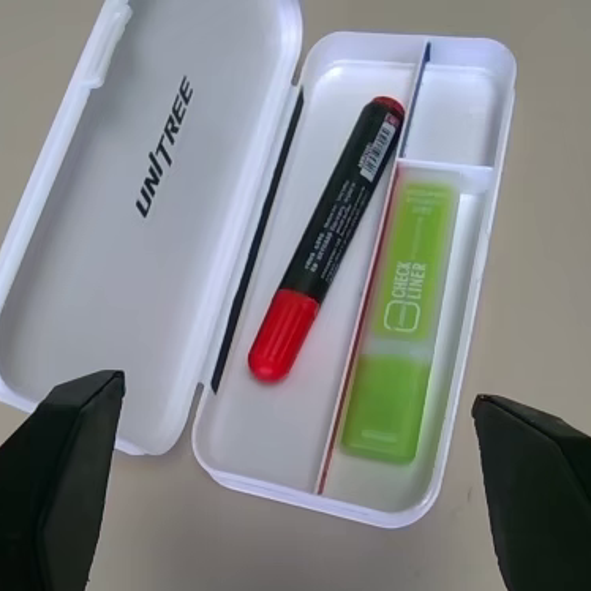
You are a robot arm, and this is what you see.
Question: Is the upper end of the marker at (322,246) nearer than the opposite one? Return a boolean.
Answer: False

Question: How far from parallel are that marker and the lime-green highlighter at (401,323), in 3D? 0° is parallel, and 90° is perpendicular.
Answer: 12°

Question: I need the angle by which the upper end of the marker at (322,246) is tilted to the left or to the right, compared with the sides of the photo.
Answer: 25° right

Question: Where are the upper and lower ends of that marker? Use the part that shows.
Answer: (392,98) and (259,379)

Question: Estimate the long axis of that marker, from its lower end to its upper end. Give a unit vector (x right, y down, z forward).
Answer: (0.40, -0.85, 0.34)

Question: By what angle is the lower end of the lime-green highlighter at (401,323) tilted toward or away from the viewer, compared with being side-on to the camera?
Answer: 23° toward

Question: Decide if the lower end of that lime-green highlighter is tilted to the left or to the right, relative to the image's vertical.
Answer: Left

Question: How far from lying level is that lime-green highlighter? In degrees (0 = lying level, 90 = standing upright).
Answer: 2°

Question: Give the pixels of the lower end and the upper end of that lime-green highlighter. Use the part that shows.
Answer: (374,459) and (428,181)

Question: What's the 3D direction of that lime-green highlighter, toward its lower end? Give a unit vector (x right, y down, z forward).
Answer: (-0.21, 0.90, -0.38)

